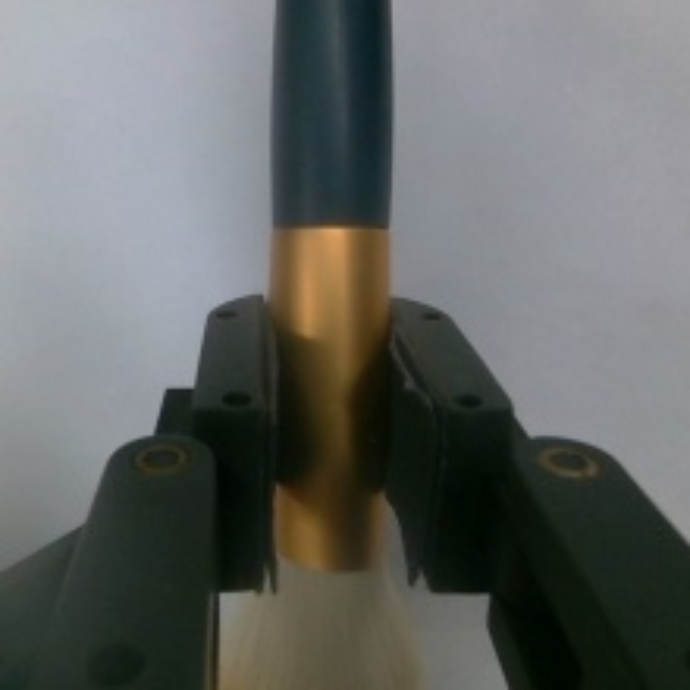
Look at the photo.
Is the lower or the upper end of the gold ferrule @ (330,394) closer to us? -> upper
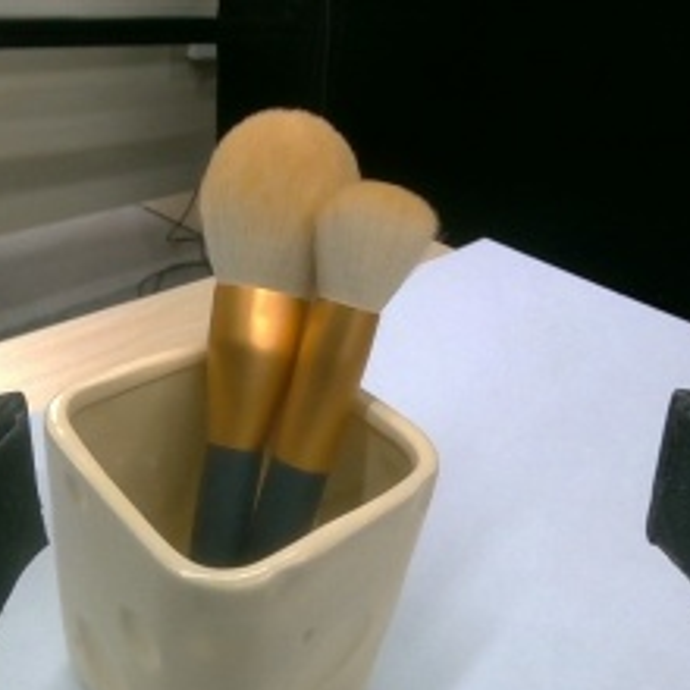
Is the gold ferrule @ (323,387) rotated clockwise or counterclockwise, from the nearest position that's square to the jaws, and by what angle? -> 15° CW
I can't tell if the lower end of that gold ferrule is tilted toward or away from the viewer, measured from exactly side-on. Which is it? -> away
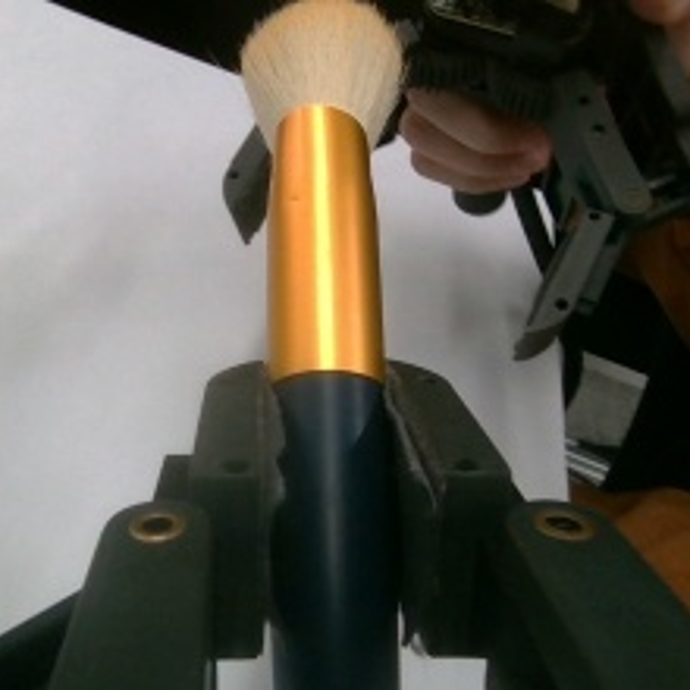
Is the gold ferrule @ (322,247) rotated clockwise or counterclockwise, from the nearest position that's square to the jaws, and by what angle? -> 3° CW
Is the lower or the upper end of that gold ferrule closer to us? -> lower
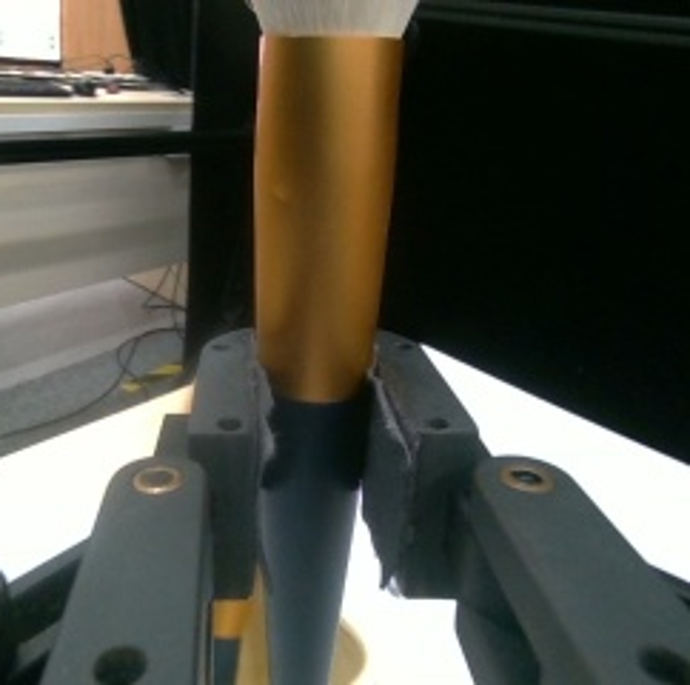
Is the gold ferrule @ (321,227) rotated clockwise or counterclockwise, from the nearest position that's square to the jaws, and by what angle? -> 0°
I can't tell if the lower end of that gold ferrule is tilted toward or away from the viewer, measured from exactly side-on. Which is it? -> away
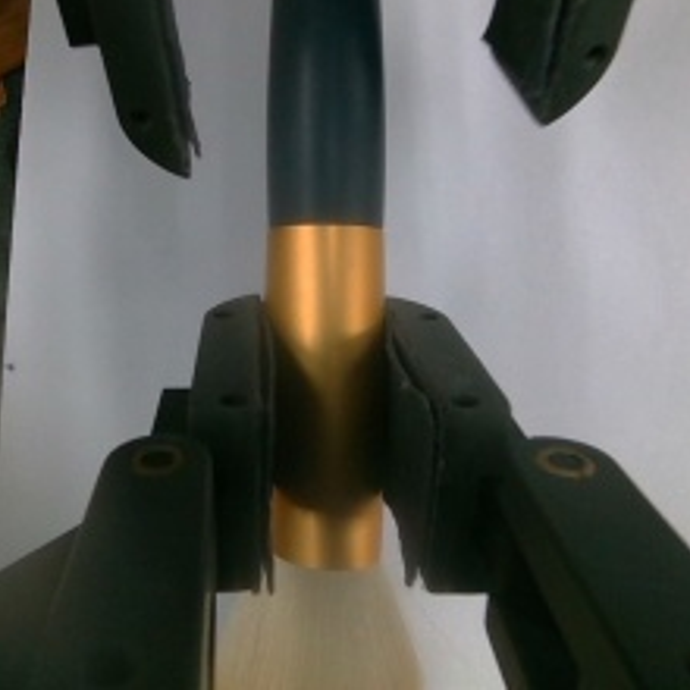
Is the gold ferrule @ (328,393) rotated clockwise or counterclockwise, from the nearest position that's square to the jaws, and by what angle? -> 1° CW
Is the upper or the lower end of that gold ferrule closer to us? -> upper
